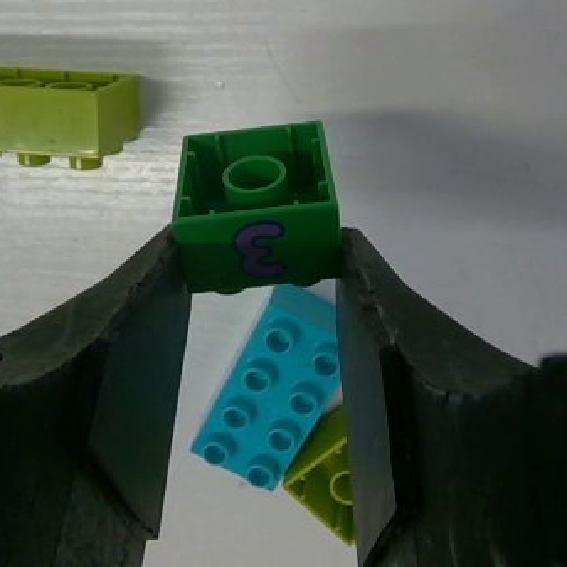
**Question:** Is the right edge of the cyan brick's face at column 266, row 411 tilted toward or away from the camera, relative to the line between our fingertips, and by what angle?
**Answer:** Toward the camera by 7°.

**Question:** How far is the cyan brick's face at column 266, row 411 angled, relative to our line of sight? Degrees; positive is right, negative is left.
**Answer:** -11

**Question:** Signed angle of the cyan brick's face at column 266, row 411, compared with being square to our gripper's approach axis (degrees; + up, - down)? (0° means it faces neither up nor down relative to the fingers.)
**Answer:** 36

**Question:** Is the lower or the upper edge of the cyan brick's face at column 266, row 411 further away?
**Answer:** The lower edge.

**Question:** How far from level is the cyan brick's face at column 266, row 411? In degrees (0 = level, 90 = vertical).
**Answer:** 2°.

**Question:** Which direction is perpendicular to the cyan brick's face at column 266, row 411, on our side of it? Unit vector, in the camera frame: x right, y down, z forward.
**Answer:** (-0.13, 0.42, -0.90)

